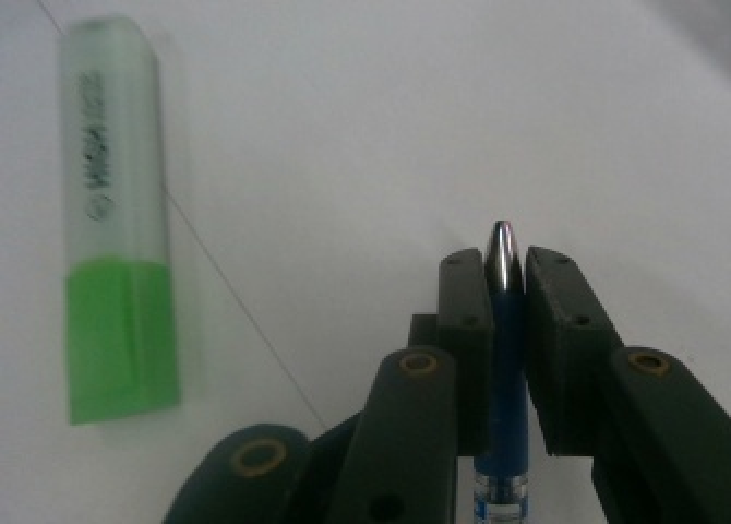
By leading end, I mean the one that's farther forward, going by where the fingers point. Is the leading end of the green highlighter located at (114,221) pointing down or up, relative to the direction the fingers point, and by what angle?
59 degrees up
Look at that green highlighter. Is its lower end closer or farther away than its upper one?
closer
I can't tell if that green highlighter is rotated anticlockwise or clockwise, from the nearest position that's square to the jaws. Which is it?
anticlockwise
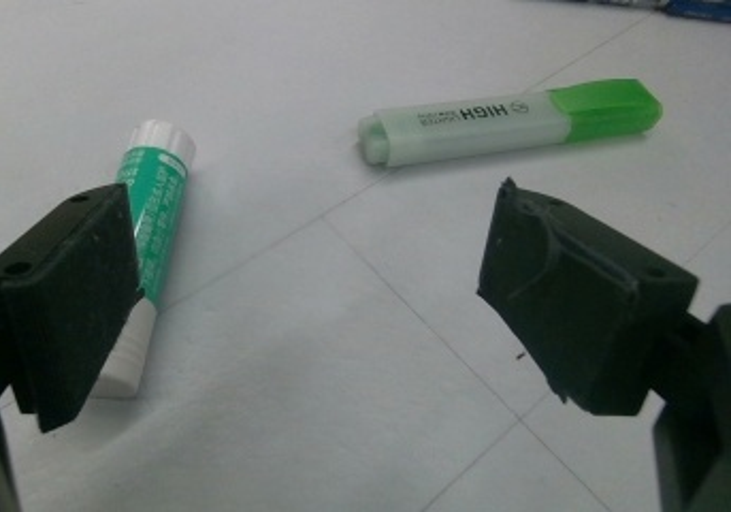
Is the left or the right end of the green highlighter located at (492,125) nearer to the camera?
the left end
